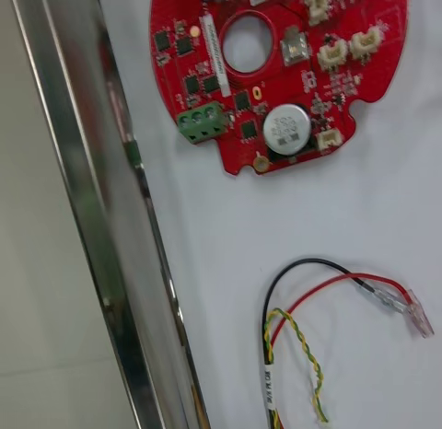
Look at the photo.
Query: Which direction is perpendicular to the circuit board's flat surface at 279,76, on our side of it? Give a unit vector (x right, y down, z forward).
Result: x=-0.22, y=0.12, z=-0.97
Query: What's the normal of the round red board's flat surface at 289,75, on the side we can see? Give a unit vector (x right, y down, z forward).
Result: x=-0.22, y=0.12, z=-0.97
